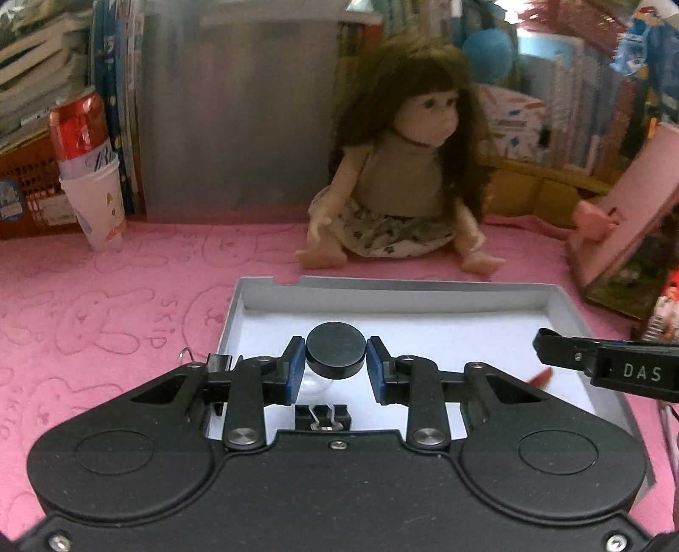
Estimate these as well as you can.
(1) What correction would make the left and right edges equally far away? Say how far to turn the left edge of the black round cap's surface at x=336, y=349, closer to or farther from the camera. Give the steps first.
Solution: Normal (right, down, forward): (0.05, -0.80, -0.60)
Result: Turn it farther from the camera by 3 degrees.
